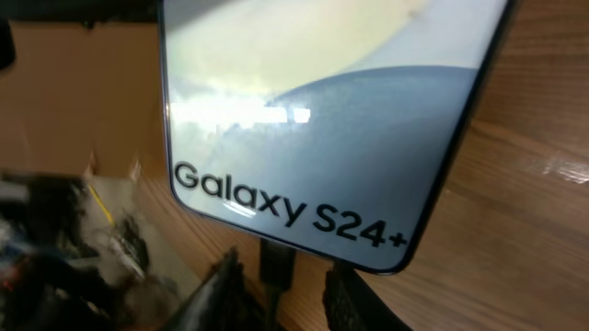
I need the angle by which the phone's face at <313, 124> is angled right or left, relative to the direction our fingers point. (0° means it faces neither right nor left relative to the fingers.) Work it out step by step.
Normal (right, down, forward): (-0.29, 0.37, -0.88)
Fingers: (0.00, -0.42, 0.91)
Result: left by 17 deg

